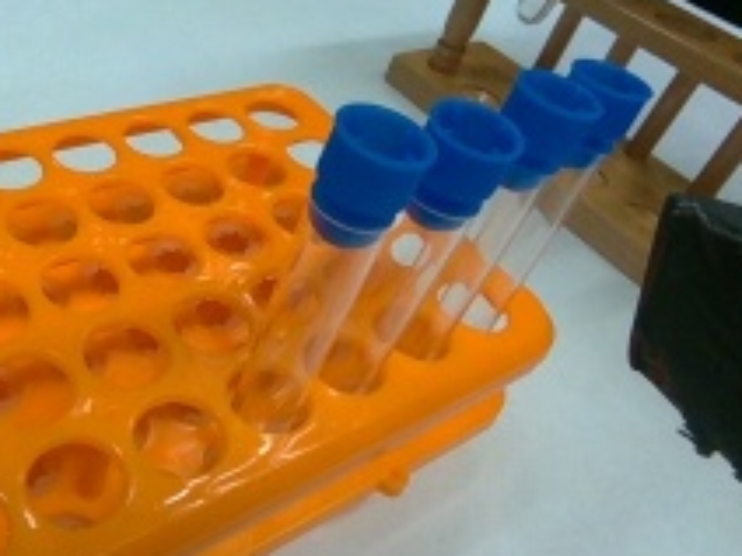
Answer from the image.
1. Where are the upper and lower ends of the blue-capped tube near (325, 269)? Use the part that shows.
(394, 111) and (256, 427)
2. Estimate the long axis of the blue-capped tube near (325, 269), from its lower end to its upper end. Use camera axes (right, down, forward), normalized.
[0.33, -0.66, -0.68]
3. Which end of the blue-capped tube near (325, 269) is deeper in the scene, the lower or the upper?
The lower end
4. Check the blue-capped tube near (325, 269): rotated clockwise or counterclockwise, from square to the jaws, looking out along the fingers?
Clockwise
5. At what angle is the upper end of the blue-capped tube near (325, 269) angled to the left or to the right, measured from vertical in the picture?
To the right by 24°
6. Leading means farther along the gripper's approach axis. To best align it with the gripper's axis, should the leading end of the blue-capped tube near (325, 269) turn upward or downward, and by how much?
Turn it upward by 66°
